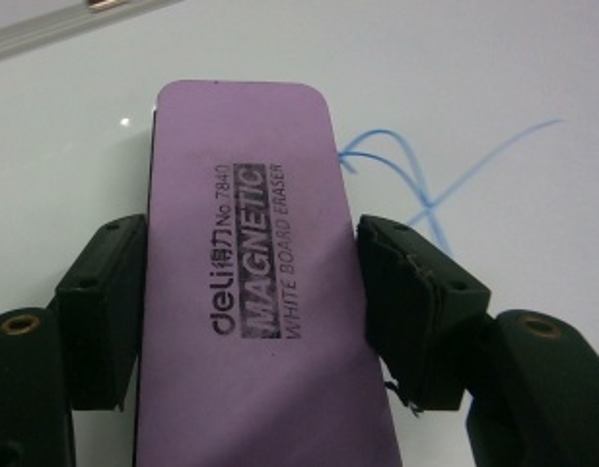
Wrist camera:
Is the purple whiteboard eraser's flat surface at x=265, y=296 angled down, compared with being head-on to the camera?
no

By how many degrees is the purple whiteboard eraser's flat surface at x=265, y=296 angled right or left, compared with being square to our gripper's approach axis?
4 deg right

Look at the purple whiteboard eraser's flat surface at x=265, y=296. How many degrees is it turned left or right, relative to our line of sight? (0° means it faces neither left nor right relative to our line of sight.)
10 deg right

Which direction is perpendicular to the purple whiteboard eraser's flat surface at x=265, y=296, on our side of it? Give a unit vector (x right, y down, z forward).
[0.22, -0.46, -0.86]

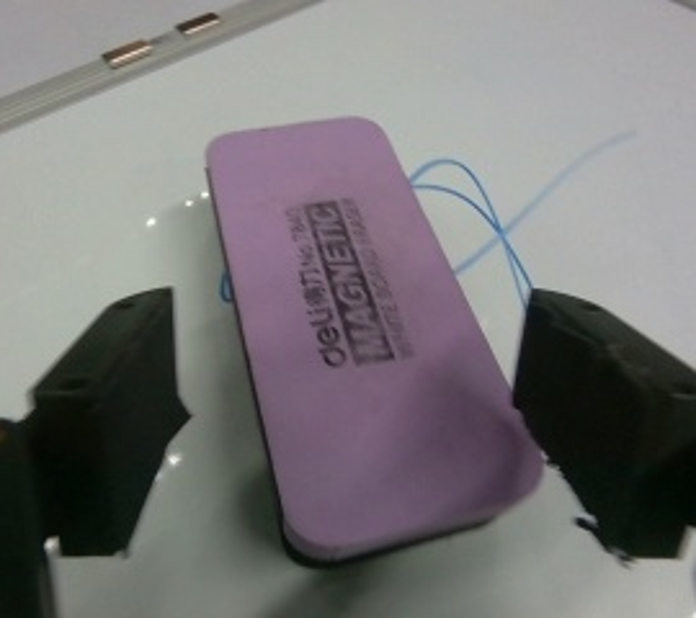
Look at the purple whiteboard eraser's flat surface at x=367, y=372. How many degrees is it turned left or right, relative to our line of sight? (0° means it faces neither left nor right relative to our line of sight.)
10 deg right

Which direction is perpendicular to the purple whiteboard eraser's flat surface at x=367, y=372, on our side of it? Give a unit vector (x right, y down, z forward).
[0.12, -0.57, -0.81]

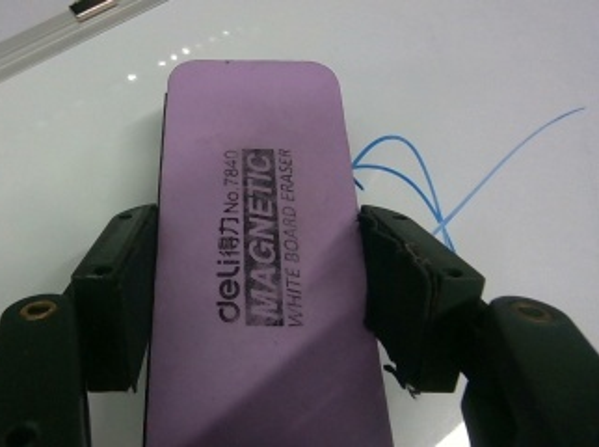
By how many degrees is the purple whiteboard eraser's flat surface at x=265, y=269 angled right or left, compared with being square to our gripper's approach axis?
1 deg right

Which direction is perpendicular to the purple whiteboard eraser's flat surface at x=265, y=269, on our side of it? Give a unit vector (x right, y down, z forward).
[0.20, -0.36, -0.91]

